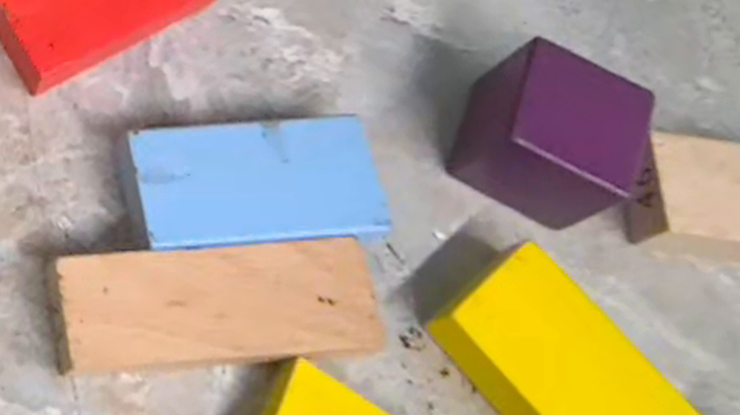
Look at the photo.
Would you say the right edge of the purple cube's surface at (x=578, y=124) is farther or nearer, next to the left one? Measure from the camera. Farther.
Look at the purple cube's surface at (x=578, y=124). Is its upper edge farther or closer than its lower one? Farther.
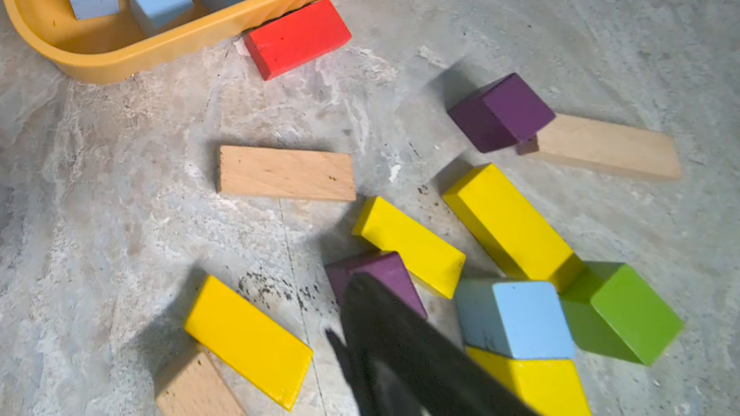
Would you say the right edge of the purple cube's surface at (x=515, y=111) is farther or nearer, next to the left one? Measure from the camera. Farther.
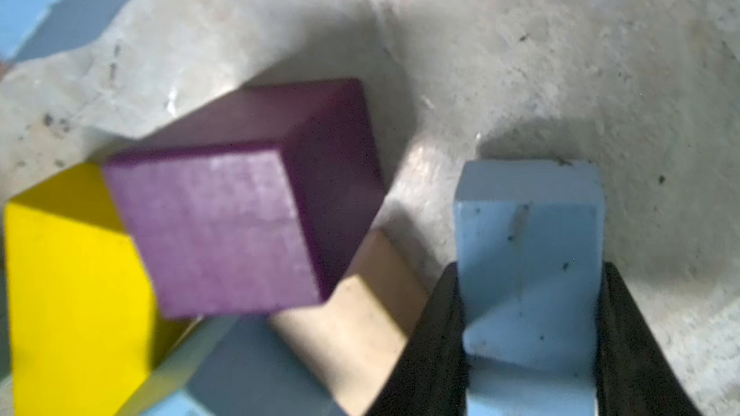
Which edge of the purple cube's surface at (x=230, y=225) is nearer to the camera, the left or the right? Right.
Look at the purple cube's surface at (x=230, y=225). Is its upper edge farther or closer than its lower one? Closer.
